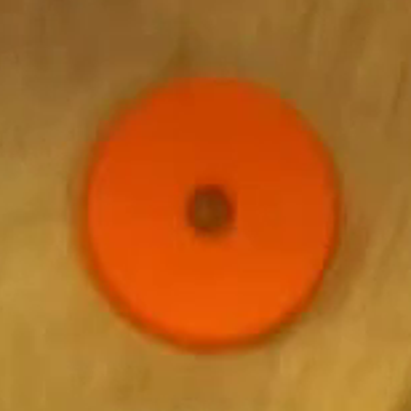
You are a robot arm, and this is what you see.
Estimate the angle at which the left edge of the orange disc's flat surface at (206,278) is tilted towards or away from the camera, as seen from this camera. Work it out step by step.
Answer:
Normal (right, down, forward): (0.06, -0.12, -0.99)
Result: 3° towards
